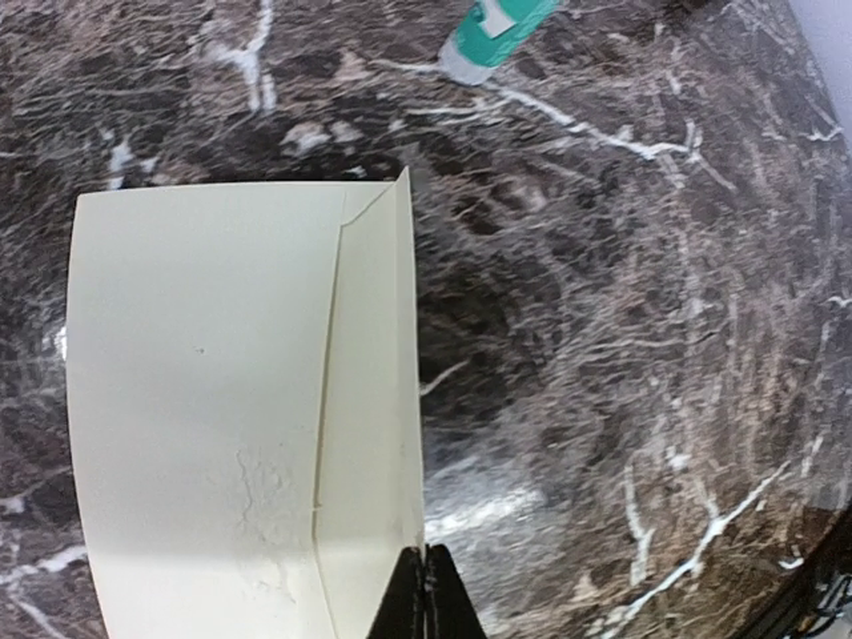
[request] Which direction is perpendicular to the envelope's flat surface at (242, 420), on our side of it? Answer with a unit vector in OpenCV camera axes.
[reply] x=0.30, y=-0.07, z=-0.95
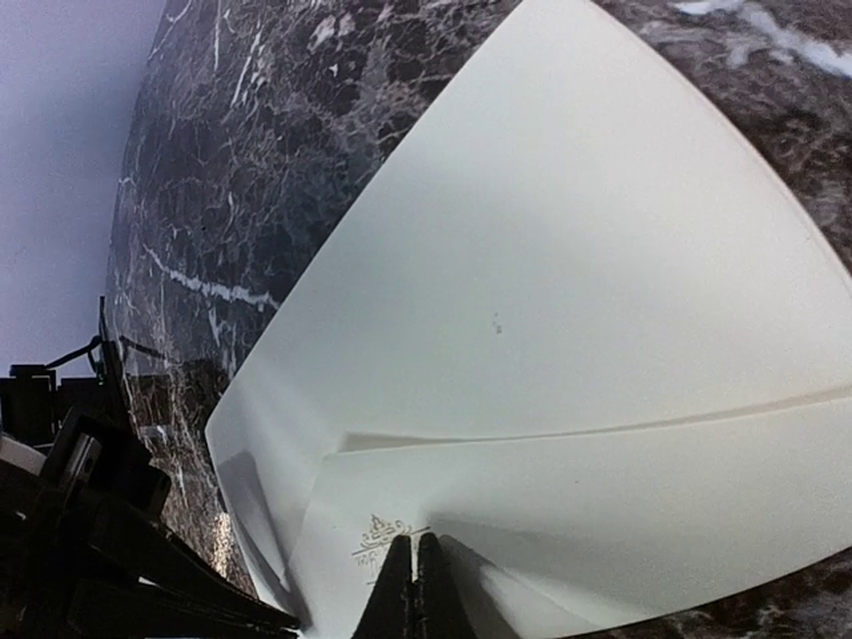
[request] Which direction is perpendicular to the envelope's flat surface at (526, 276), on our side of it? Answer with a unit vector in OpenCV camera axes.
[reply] x=-0.69, y=-0.02, z=-0.72
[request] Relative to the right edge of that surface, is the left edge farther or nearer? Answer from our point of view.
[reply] farther
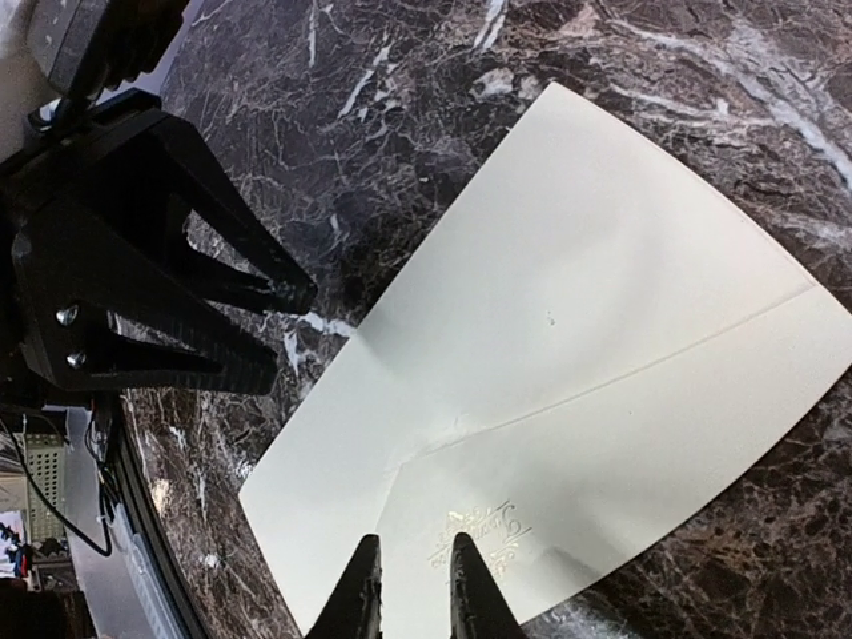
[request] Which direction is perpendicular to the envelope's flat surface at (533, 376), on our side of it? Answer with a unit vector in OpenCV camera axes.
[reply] x=-0.62, y=-0.13, z=-0.78
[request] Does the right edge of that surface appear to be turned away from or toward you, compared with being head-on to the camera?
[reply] toward
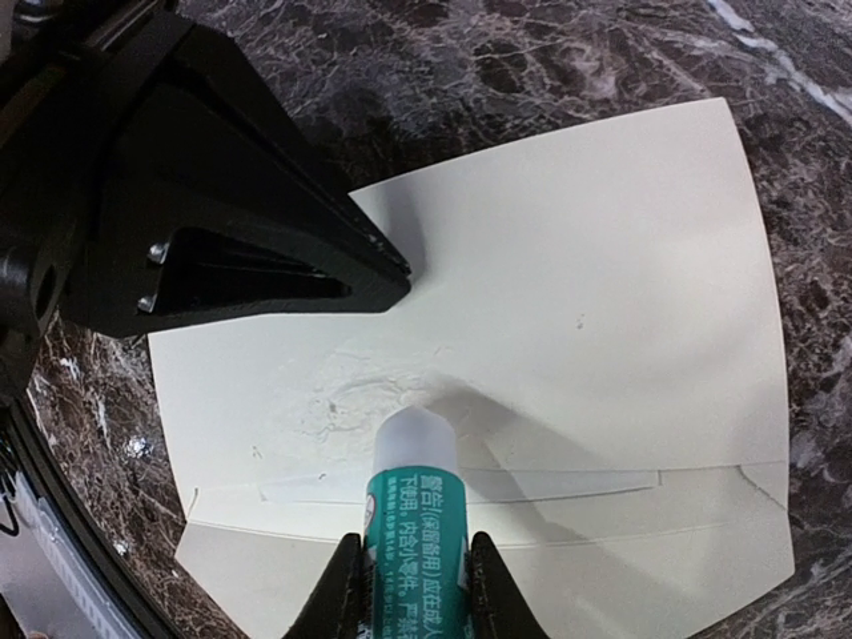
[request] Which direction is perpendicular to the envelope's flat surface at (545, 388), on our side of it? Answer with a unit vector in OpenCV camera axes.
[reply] x=-0.37, y=0.03, z=-0.93
